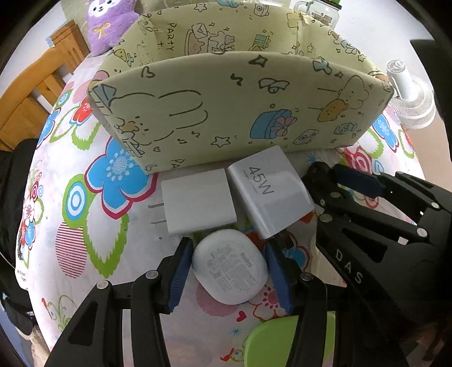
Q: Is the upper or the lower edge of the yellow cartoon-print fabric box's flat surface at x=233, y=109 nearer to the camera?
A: upper
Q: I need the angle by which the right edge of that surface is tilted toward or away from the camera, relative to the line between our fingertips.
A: 11 deg away
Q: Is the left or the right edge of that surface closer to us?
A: left
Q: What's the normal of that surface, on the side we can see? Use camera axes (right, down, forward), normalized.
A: x=0.18, y=0.93, z=-0.33
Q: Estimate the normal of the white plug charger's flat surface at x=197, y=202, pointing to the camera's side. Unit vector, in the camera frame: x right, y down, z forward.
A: x=0.05, y=-0.34, z=-0.94
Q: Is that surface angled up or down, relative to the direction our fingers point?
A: up
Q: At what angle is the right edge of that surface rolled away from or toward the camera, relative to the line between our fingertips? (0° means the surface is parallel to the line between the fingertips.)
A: 2 deg away
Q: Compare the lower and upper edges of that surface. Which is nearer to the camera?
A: lower
